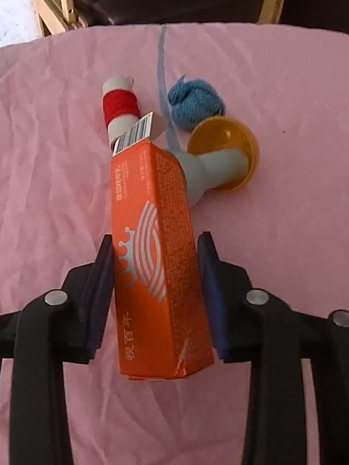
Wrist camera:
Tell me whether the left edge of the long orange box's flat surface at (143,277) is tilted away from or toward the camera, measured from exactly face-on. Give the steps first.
Normal (right, down, forward): (-0.54, -0.23, -0.81)
Result: Away from the camera
